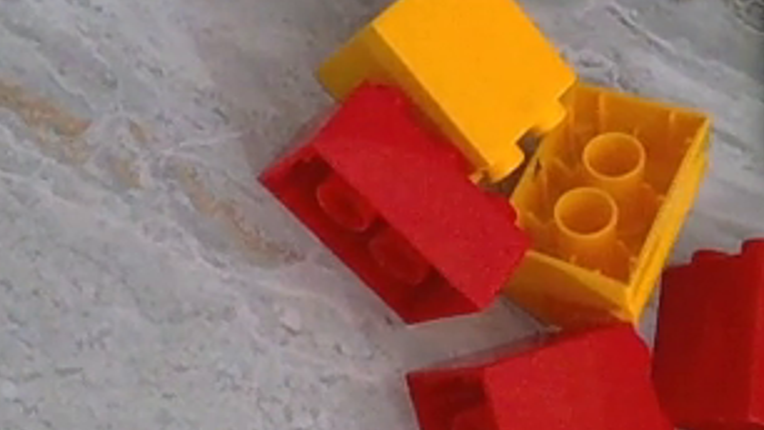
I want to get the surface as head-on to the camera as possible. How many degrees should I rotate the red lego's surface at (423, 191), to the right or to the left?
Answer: turn it left by 25 degrees
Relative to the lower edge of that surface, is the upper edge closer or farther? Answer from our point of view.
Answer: farther
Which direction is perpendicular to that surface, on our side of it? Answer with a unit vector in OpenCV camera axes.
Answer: (0.38, -0.18, -0.91)
